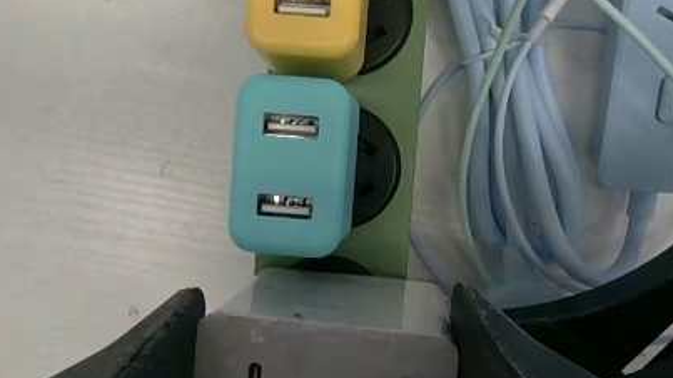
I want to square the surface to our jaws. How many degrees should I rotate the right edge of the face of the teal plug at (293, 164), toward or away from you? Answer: turn it toward me by 1°
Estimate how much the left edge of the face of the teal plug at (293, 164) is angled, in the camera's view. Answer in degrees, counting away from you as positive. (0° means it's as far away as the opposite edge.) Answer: 5
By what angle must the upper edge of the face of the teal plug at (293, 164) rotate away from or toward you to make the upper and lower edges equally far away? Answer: turn it away from me by 1°
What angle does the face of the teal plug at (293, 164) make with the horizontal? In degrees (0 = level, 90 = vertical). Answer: 11°
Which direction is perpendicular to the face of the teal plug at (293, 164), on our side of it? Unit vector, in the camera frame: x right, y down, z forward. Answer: [-0.02, 0.05, -1.00]
